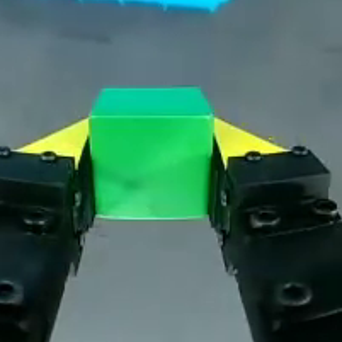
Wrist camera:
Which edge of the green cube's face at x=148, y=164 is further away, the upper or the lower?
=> The lower edge
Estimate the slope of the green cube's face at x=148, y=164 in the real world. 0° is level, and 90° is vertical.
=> 15°
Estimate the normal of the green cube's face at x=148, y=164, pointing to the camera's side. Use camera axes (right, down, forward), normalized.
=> x=0.04, y=0.50, z=-0.86
